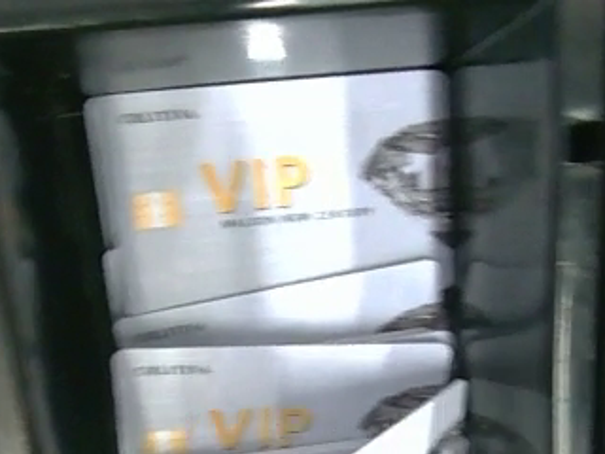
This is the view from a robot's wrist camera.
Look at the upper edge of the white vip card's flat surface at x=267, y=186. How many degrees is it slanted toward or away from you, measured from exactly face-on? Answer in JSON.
{"direction": "away", "degrees": 4}
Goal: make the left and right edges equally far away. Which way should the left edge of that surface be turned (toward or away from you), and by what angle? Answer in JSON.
{"turn": "away", "degrees": 4}
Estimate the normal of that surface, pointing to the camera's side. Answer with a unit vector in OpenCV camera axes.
[0.11, -0.01, -0.99]
